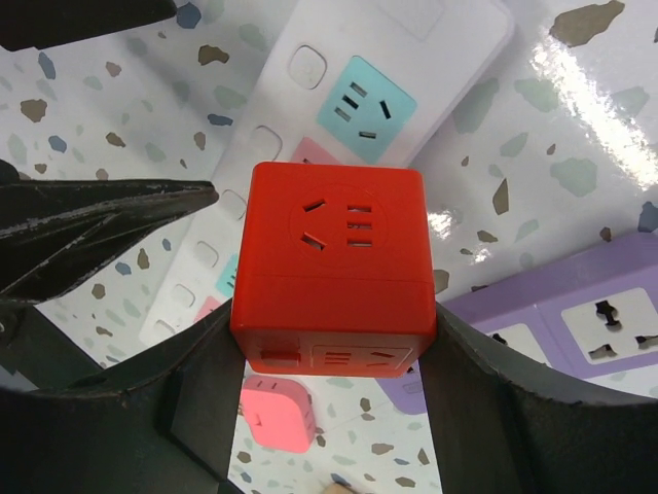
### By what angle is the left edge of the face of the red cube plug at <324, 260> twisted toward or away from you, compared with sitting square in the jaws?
3 deg toward

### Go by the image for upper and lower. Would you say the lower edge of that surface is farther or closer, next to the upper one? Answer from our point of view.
closer

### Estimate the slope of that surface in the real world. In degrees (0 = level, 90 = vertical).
58 deg

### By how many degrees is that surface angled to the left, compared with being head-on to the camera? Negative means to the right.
-2

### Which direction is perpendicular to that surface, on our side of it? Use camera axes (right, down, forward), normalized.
x=0.04, y=-0.46, z=-0.89

